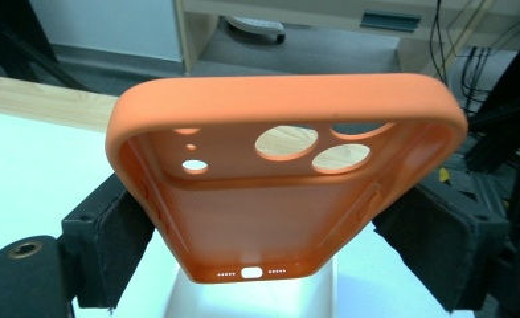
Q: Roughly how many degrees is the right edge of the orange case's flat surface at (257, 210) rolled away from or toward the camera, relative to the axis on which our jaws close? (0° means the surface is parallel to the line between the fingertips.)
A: 3° away
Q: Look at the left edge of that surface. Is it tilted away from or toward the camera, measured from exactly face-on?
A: Toward
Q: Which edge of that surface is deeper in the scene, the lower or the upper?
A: Lower
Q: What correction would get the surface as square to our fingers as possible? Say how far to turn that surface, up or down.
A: Turn it 37° up
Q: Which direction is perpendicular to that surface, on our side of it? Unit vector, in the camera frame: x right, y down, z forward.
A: [0.09, 0.81, -0.57]
